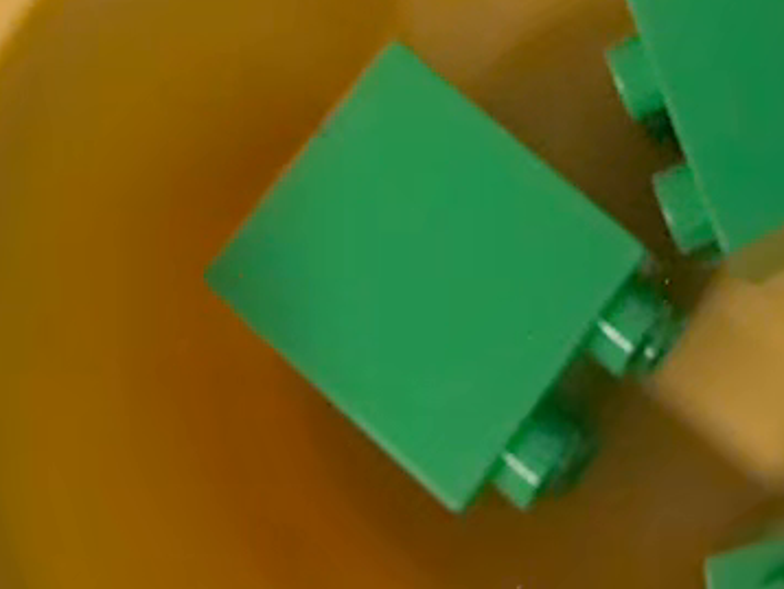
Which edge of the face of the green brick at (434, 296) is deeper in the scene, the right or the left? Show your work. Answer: Normal (right, down, forward): (-0.30, -0.07, -0.95)
Result: left
